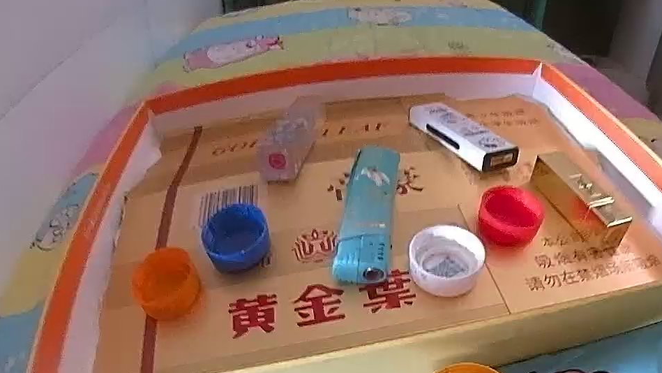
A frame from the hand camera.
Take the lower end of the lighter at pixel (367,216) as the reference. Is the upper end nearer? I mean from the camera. No.
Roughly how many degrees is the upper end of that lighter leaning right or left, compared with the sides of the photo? Right by 7°.
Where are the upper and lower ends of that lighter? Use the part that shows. (376,146) and (359,287)
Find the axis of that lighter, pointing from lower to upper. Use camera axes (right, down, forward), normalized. (0.14, -0.64, 0.75)
